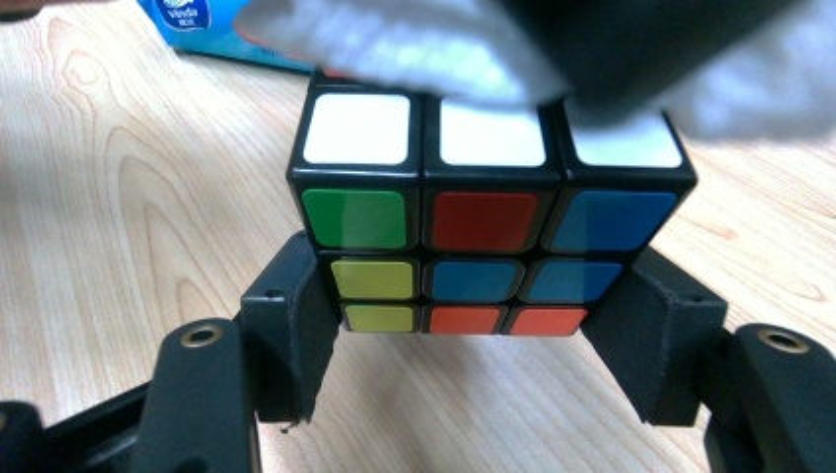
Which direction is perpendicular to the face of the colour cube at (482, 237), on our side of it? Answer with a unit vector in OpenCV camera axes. (-0.02, 0.79, -0.62)
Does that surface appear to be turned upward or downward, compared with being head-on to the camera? Downward.
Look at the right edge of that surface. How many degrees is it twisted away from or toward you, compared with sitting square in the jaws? Toward me by 1°.
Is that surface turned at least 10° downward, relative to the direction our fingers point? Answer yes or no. Yes.
